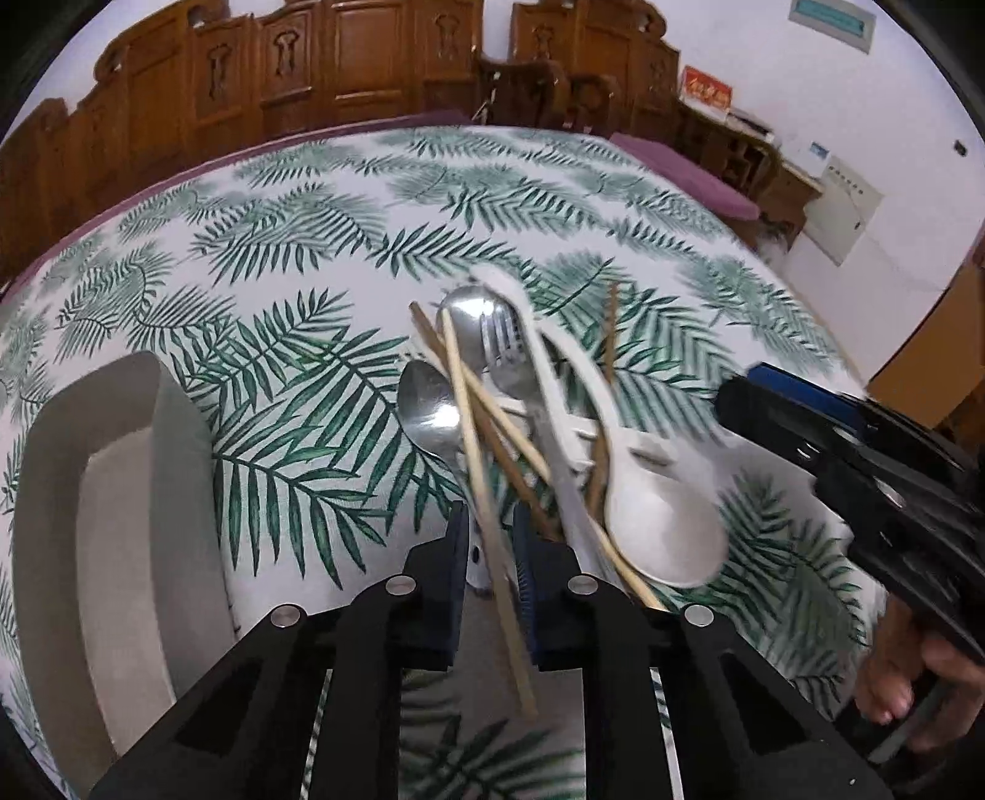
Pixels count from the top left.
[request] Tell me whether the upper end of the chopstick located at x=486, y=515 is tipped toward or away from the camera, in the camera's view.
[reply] away
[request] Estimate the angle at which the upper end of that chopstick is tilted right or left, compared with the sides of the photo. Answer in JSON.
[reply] {"direction": "left", "degrees": 12}
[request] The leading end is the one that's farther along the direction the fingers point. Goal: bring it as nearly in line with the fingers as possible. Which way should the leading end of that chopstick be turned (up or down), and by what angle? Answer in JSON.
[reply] {"turn": "down", "degrees": 51}
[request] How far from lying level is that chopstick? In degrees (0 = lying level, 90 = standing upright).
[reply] 7 degrees
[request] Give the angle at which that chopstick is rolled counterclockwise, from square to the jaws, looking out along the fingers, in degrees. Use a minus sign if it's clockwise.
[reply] 15
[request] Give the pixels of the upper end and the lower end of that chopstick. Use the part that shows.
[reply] x=444, y=309 and x=532, y=717
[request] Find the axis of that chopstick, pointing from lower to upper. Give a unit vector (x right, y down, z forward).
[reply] x=-0.21, y=-0.88, z=0.43
